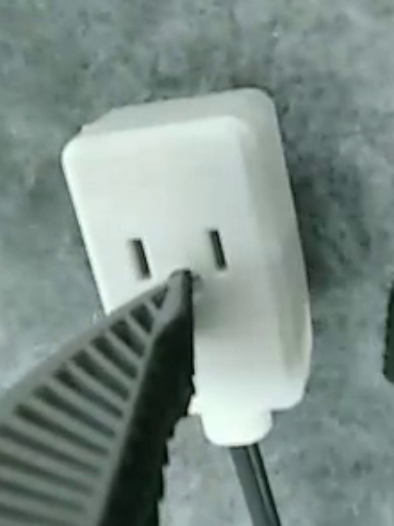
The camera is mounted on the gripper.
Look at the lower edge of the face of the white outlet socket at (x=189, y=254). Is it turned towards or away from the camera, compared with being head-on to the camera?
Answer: Away.
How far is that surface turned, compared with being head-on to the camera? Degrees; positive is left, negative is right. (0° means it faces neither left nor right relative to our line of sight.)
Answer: 14
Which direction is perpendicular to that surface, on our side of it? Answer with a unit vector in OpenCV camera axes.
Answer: (-0.21, 0.47, -0.86)
